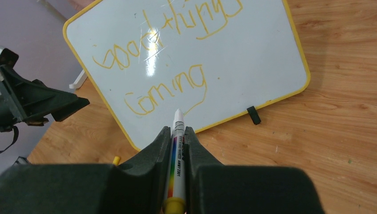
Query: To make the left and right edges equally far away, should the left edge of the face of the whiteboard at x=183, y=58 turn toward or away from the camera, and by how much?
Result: turn it 9 deg toward the camera
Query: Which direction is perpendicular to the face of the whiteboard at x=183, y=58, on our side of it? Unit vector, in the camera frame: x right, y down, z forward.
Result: [-0.14, 0.34, -0.93]
